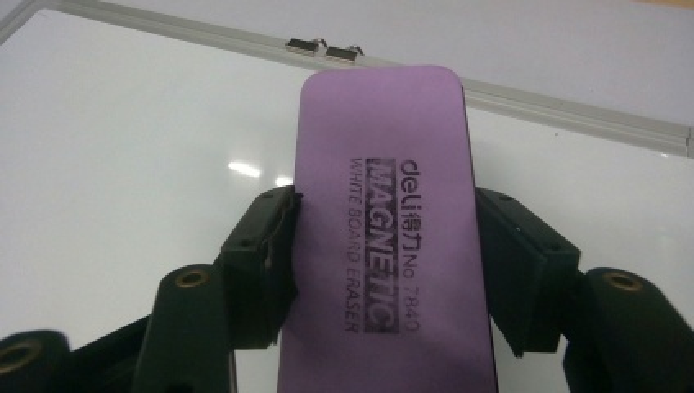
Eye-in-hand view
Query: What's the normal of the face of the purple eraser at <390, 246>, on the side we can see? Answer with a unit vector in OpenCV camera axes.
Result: x=-0.12, y=-0.29, z=-0.95
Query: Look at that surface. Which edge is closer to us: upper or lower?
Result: The lower edge
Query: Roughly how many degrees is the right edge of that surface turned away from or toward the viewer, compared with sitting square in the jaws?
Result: 8 deg toward the viewer
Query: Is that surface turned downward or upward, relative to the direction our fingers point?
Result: Upward
